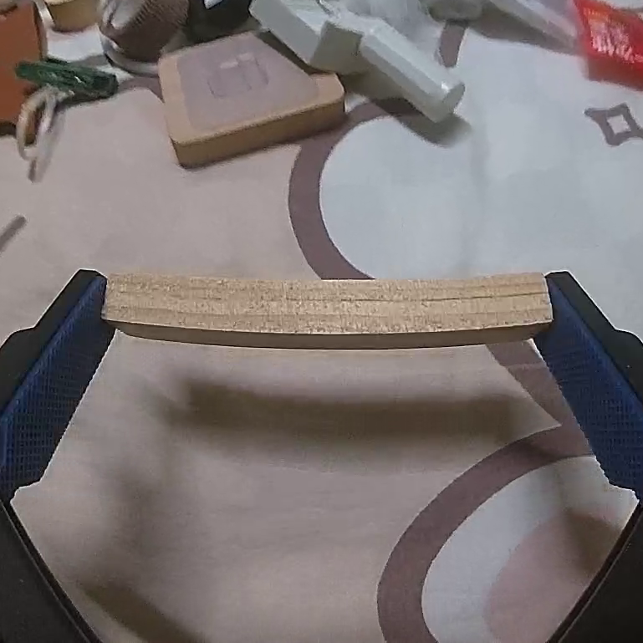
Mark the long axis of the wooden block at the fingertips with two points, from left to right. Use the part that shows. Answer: column 103, row 304 and column 550, row 303
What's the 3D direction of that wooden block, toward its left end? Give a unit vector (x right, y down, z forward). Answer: (-1.00, 0.00, 0.04)
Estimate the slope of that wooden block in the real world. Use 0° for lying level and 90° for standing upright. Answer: 1 degree
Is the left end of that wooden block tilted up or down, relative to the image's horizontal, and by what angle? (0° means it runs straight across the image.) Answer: 0 degrees
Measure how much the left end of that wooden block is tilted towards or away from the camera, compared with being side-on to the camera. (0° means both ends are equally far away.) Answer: Away by 2 degrees
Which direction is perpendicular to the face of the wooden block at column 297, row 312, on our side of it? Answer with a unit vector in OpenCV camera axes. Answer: (-0.04, -0.28, -0.96)
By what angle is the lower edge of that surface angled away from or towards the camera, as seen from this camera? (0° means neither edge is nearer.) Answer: Towards by 17 degrees
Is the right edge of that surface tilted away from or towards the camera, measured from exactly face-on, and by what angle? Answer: Towards by 5 degrees
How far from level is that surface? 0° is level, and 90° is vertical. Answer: 6 degrees
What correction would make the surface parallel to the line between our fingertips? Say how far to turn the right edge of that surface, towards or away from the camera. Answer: Turn it away from the camera by 2 degrees
